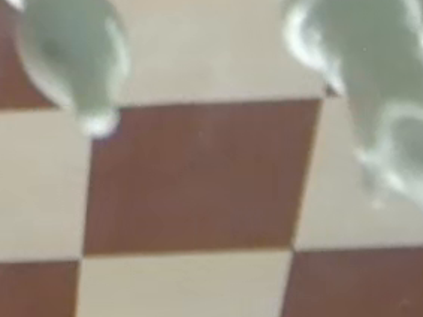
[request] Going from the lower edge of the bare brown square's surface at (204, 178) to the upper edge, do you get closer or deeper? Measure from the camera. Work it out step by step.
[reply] Normal (right, down, forward): x=0.29, y=0.81, z=-0.52
Result: closer
